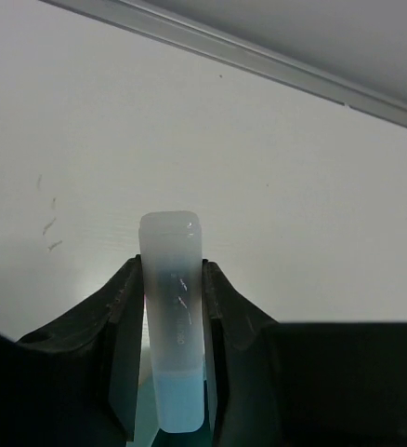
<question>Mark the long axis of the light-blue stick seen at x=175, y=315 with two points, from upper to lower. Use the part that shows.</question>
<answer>x=167, y=212 and x=184, y=433</answer>
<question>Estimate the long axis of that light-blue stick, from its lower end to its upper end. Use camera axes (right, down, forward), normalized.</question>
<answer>(-0.05, -0.96, -0.27)</answer>
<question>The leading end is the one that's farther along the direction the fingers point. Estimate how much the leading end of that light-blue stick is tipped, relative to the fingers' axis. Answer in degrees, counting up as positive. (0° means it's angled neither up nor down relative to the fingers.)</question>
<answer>56</answer>
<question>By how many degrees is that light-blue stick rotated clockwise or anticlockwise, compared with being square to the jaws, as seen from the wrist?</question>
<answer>4 deg anticlockwise.</answer>
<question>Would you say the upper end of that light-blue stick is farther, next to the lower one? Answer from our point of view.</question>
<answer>No.</answer>
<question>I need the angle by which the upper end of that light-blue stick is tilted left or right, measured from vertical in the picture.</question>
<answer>5 deg left.</answer>
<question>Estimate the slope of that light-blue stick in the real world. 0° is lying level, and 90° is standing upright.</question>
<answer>23 deg.</answer>
